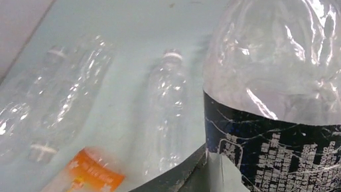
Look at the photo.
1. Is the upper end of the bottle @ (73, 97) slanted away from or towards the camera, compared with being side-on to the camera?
Away
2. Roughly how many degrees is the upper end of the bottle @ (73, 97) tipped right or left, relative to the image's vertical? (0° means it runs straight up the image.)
Right by 28°
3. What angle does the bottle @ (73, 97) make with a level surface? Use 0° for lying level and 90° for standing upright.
1°
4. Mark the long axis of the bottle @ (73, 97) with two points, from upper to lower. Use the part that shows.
(103, 38) and (39, 162)
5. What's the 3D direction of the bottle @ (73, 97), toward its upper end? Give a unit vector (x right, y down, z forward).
x=0.30, y=-0.87, z=0.39
